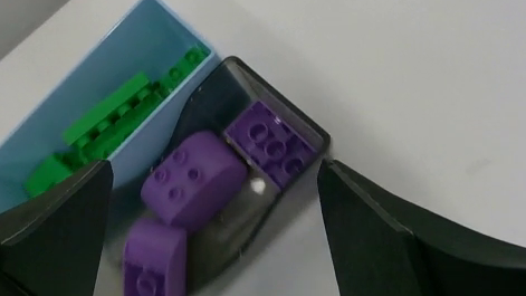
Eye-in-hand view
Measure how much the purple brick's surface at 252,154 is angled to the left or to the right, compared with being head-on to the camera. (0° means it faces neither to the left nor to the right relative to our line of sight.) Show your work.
Normal (right, down, forward): x=-0.30, y=-0.30, z=-0.91
Result: To the left by 19°.
